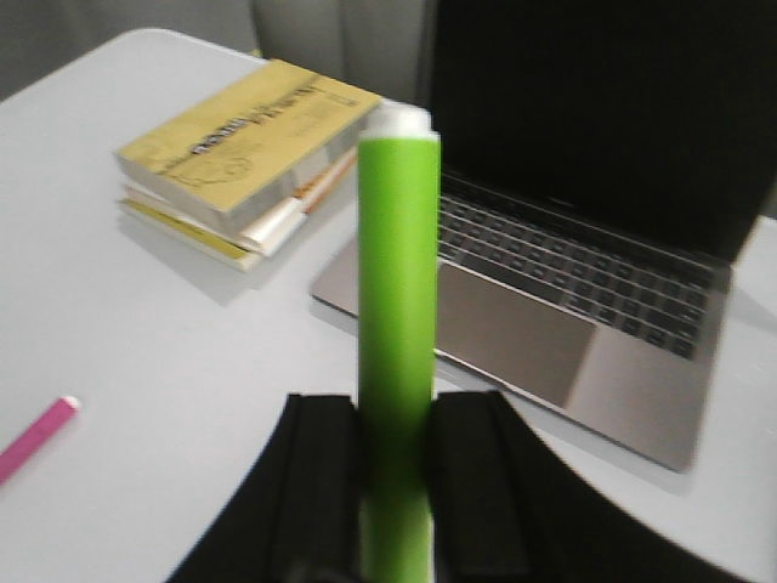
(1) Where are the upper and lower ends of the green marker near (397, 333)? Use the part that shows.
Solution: (399, 103) and (396, 582)
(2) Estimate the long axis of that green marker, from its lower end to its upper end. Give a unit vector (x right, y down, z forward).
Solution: (0.00, -0.97, -0.23)
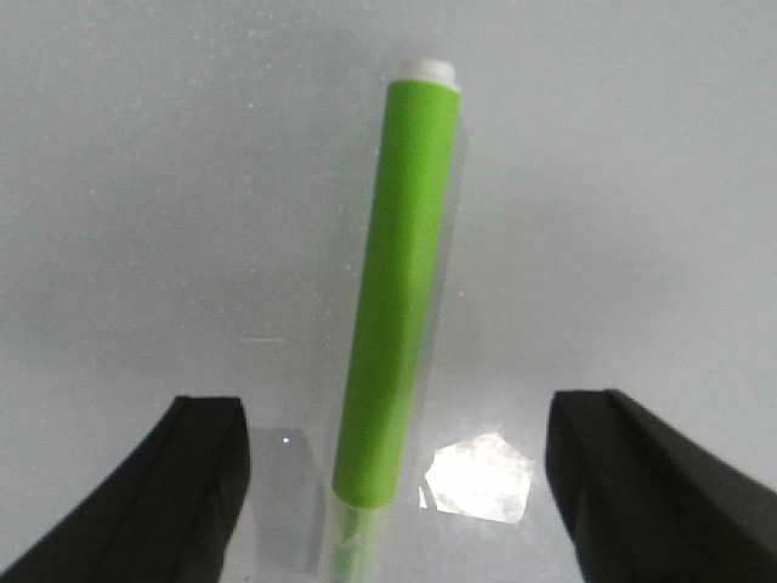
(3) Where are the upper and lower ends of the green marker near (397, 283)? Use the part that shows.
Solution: (430, 59) and (363, 508)
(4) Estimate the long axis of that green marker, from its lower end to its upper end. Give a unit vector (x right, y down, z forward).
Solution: (0.15, -0.98, -0.12)
